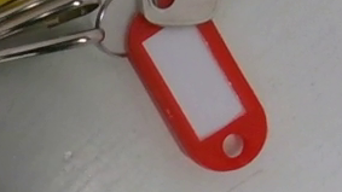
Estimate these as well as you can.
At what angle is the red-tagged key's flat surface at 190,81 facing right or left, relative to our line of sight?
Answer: 23° right.
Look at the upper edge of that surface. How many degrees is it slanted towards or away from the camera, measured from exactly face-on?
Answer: 5° away.
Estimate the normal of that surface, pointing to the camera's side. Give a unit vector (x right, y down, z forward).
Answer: (0.35, -0.06, -0.93)
